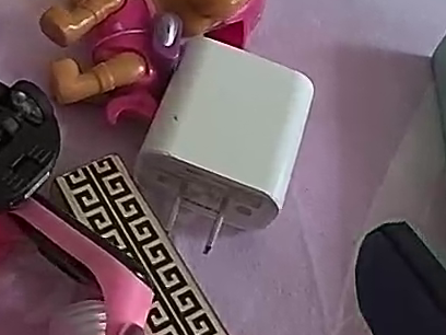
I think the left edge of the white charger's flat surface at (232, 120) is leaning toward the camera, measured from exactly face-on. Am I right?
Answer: Yes
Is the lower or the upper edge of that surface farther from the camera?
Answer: Upper
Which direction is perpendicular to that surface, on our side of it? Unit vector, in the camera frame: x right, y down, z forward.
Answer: (0.25, -0.40, -0.88)
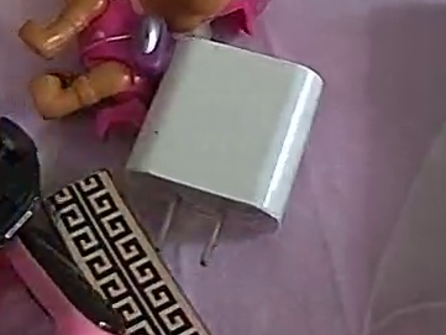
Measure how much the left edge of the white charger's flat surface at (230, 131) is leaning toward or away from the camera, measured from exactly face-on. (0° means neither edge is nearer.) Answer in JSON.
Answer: {"direction": "none", "degrees": 0}
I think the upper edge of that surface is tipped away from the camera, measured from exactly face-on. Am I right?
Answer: Yes
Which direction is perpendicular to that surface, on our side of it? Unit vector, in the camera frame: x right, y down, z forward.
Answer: (-0.01, -0.30, -0.95)
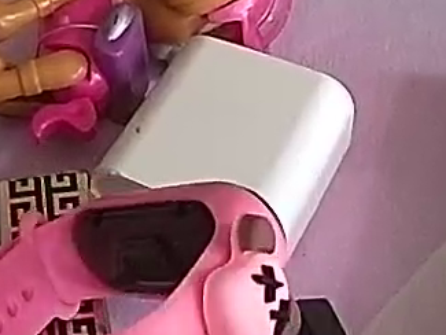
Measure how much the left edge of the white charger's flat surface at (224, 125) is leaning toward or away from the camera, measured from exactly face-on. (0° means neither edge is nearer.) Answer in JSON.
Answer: {"direction": "toward", "degrees": 2}
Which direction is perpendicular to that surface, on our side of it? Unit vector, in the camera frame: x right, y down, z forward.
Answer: (0.02, -0.54, -0.84)
